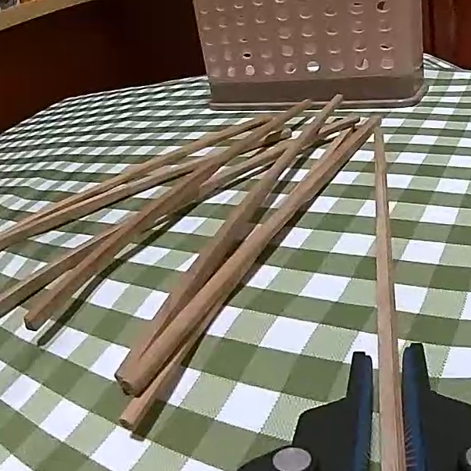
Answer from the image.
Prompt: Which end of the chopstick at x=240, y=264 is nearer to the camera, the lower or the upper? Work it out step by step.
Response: Ends: lower x=117, y=419; upper x=375, y=114
Axis, upper to lower (right, down, forward): [-0.51, 0.54, -0.67]
Result: lower

